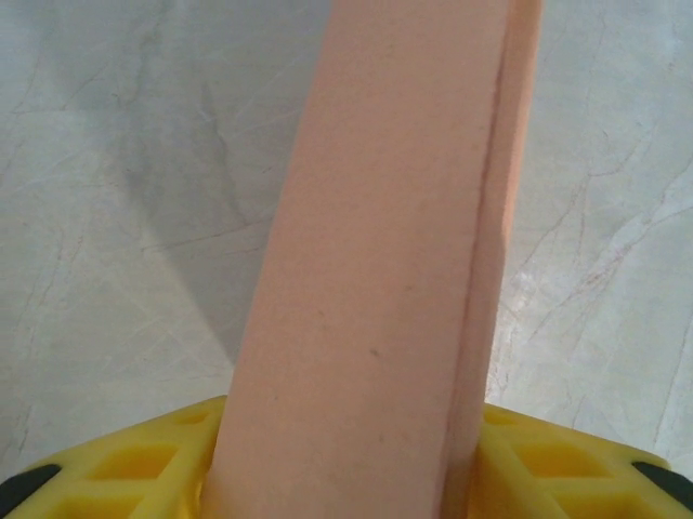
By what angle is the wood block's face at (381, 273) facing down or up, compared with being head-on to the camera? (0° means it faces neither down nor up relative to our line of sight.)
6 degrees up.
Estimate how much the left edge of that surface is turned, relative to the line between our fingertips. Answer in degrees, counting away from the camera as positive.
6
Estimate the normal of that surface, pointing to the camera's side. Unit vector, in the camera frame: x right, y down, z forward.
[-0.09, -0.14, -0.99]
